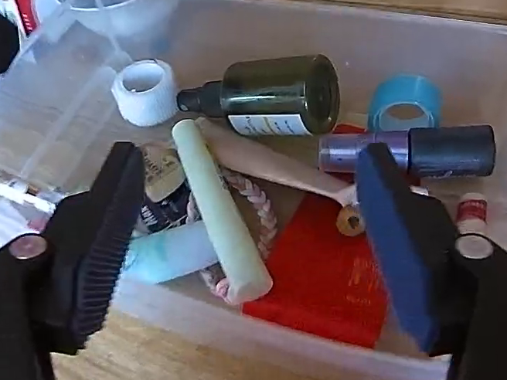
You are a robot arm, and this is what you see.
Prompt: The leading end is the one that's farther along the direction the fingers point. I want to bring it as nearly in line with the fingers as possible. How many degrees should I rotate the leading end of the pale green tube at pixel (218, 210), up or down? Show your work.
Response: Ends: upper (181, 121); lower (258, 297)
Axis, lower to upper (right, down, forward): (-0.35, -0.68, 0.64)
Fingers: (-0.01, -0.54, 0.84)
Result: turn it 14° down

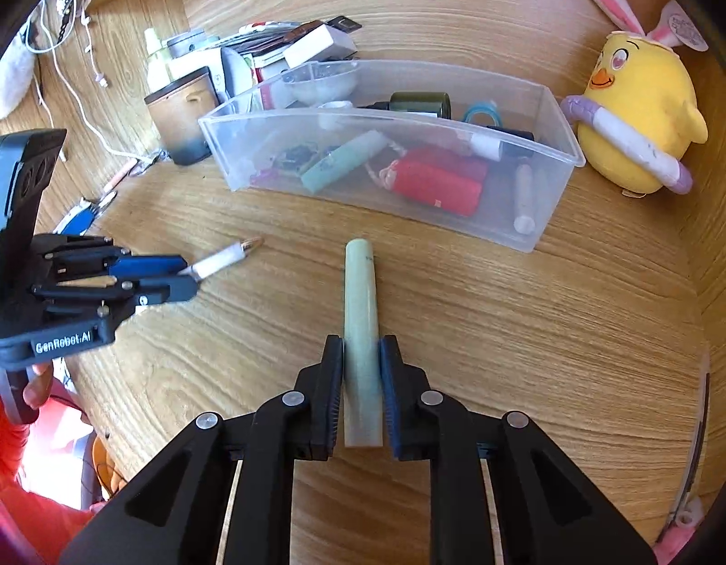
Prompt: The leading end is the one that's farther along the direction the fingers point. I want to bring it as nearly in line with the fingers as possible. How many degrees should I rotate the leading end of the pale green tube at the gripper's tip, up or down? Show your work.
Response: Ends: upper (358, 238); lower (364, 446)
Axis, lower to upper (right, down, forward): (-0.03, -0.82, 0.58)
Fingers: (-0.02, -0.27, 0.96)
Result: turn it 39° down

